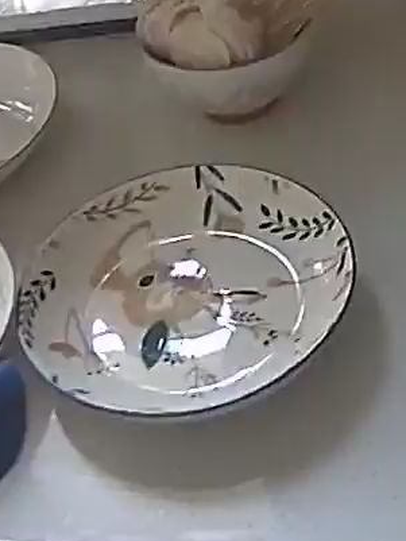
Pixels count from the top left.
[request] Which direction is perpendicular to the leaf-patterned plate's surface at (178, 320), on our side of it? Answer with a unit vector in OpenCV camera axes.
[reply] x=-0.20, y=-0.69, z=-0.70
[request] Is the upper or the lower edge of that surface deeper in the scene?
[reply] The upper edge.
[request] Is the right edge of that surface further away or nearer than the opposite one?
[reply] Nearer.
